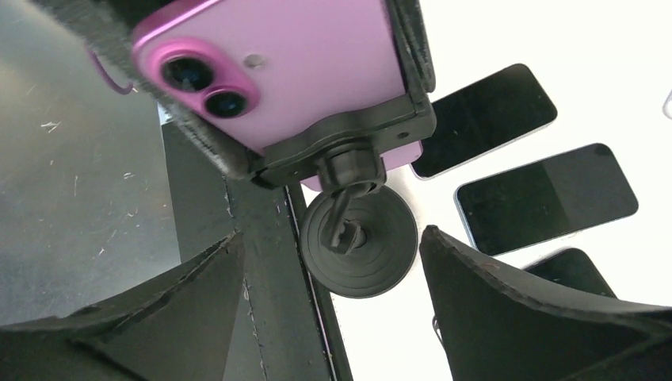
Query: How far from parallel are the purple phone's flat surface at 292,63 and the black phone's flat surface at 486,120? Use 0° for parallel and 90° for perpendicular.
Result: 80°
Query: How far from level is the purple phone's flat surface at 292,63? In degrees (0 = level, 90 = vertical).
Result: 79°
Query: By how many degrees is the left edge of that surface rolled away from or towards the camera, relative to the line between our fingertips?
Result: 12° towards
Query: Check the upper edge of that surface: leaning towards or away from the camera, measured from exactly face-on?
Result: towards
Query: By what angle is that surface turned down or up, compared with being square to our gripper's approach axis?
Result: 13° down
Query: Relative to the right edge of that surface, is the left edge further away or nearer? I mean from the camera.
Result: nearer
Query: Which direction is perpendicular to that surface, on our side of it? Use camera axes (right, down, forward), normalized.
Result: (0.21, 0.87, -0.44)
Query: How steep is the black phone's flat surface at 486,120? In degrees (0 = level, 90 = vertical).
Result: 1°
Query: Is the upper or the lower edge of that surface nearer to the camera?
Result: lower
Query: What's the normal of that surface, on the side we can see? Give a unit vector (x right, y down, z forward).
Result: (-0.19, -0.23, -0.95)
